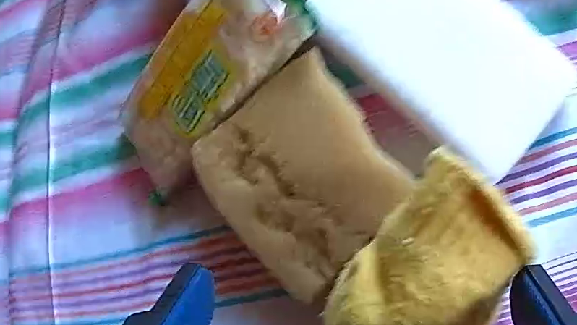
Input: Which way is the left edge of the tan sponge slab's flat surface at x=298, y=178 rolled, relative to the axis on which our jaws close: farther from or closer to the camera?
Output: farther from the camera
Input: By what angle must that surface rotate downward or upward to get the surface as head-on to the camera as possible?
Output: turn it downward by 4°
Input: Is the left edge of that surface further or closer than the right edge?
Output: further
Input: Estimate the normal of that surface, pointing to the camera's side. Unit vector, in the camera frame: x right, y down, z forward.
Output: x=-0.32, y=-0.10, z=-0.94
